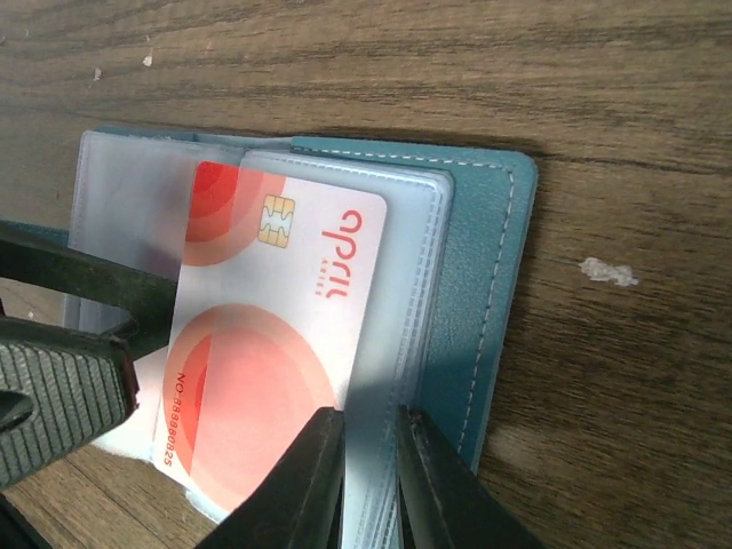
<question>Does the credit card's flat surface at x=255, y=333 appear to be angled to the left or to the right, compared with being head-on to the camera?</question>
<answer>Left</answer>
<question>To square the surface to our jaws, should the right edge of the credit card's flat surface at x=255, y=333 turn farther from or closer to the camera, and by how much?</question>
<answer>Turn it farther from the camera by 25 deg</answer>
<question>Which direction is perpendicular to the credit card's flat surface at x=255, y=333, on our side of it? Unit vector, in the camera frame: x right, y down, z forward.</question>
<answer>[-0.42, 0.04, -0.90]</answer>
